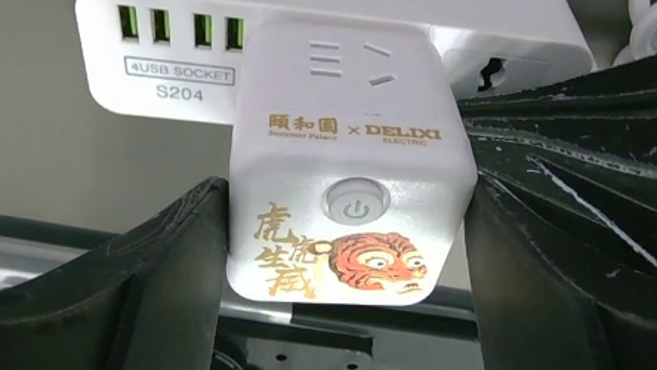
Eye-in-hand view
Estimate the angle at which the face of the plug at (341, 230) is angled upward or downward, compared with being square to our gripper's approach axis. 17° up
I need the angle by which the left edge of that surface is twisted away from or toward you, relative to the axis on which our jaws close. 2° toward
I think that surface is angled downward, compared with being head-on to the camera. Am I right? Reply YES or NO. YES
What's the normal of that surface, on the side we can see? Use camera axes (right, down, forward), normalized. (0.01, 0.64, -0.77)
